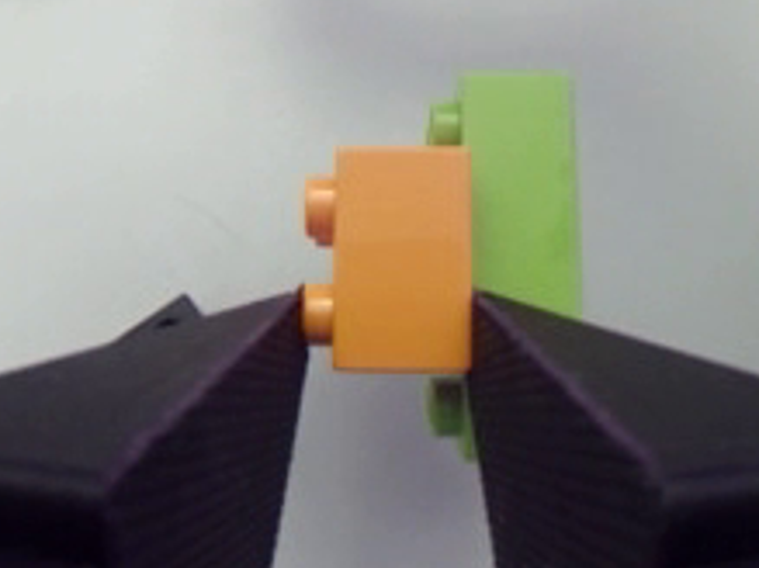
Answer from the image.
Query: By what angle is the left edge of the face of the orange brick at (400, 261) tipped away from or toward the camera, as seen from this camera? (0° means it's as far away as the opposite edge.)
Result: 2° toward.
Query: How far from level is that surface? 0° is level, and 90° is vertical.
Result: 8°.
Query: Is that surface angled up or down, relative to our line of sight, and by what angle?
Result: 4° up.
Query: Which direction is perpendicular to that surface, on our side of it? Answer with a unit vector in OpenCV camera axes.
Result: (0.01, -0.04, -1.00)
